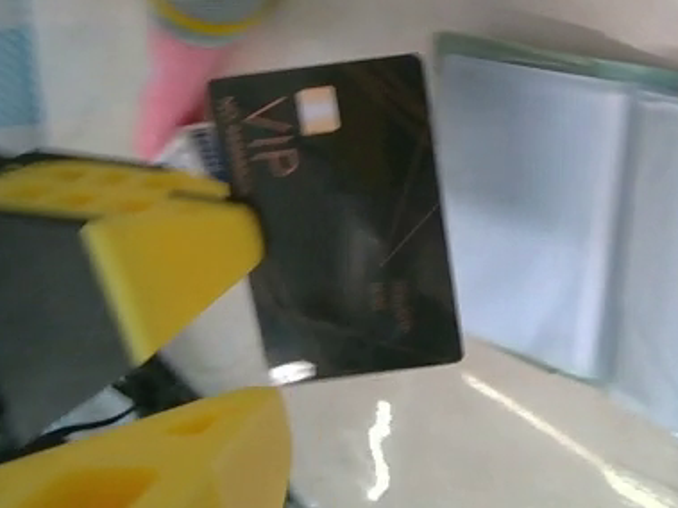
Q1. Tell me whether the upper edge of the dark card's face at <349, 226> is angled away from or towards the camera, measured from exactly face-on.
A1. Towards

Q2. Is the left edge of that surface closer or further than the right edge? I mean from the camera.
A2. Further

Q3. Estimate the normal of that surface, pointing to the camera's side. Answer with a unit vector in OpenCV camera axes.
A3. (-0.17, 0.33, -0.93)

